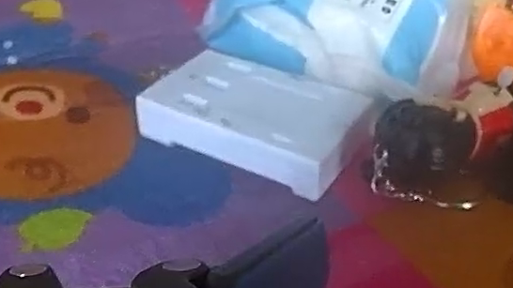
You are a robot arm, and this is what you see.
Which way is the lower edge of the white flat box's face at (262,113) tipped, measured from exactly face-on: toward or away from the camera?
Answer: toward the camera
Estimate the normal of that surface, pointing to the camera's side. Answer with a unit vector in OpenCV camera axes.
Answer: x=0.00, y=-0.81, z=-0.58
